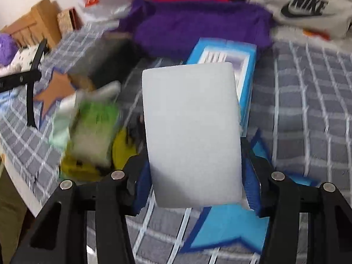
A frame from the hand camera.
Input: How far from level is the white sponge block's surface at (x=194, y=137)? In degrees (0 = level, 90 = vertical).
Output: 31 degrees
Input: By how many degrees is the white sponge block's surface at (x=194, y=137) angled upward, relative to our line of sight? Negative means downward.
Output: -5
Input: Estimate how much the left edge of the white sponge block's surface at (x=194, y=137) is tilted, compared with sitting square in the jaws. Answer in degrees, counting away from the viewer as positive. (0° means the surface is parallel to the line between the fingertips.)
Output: 0
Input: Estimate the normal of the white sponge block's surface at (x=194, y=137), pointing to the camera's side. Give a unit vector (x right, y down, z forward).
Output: x=-0.12, y=0.06, z=-0.99
